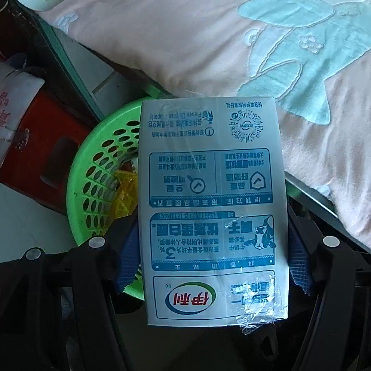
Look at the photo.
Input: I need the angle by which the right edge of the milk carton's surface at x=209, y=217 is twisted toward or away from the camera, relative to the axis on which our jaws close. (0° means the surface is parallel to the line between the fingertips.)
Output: Away by 1°
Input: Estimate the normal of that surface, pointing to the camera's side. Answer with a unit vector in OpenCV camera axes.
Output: x=-0.09, y=-0.09, z=-0.99
